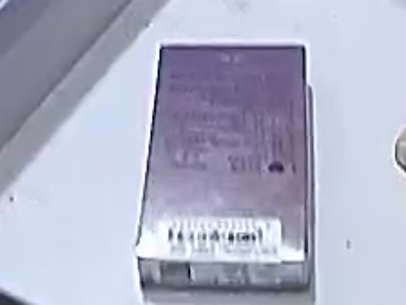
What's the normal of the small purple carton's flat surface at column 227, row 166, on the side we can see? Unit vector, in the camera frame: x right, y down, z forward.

(-0.01, -0.64, -0.77)

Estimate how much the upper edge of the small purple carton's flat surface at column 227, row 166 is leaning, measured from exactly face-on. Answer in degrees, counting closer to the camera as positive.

-39

